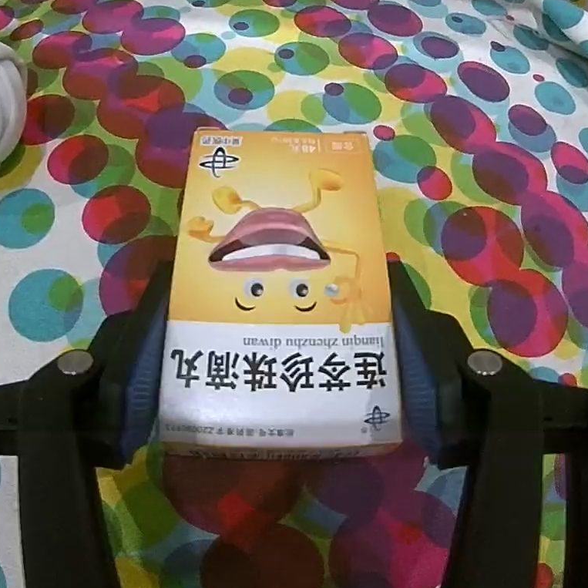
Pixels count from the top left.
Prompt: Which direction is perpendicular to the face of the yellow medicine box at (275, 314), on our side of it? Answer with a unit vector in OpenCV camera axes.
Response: x=0.04, y=-0.37, z=-0.93

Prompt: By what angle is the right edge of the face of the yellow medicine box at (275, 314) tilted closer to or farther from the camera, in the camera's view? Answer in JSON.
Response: {"direction": "farther", "degrees": 1}

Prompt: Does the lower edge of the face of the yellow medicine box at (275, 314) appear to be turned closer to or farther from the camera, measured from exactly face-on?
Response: Closer.

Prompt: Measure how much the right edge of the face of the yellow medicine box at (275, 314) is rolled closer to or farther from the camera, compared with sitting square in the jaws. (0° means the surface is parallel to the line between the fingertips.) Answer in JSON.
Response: {"direction": "none", "degrees": 0}

